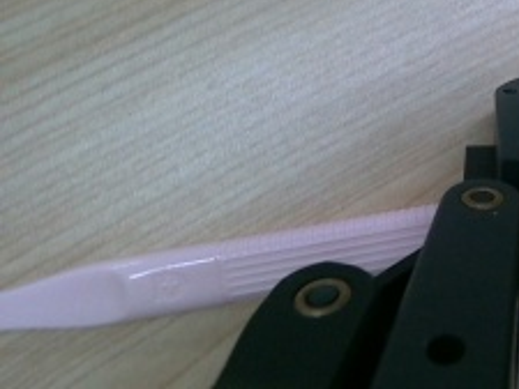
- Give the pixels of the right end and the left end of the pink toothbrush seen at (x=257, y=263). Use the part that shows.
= (x=437, y=223) and (x=0, y=321)
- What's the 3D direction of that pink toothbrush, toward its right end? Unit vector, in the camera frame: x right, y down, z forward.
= x=0.94, y=-0.18, z=-0.30
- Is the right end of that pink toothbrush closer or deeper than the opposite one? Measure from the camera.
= Closer.
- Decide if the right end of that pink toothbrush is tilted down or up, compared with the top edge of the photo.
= Up.
